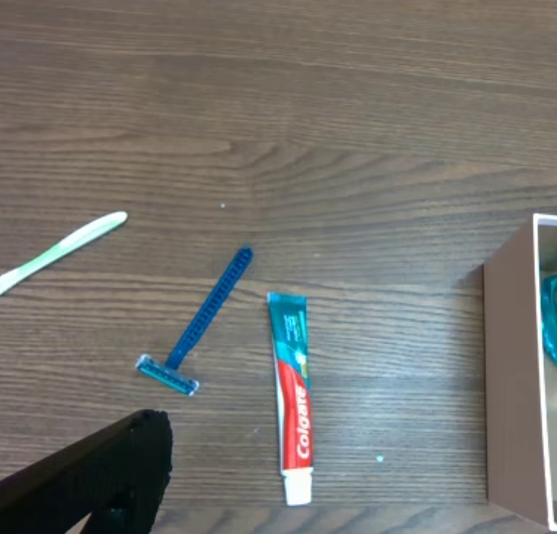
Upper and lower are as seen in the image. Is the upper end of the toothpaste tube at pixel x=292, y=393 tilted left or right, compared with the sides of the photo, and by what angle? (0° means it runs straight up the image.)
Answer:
left by 3°
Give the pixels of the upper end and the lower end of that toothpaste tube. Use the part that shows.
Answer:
x=286, y=291 and x=299, y=505
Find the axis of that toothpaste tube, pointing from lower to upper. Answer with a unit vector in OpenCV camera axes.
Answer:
x=-0.05, y=-0.94, z=0.34
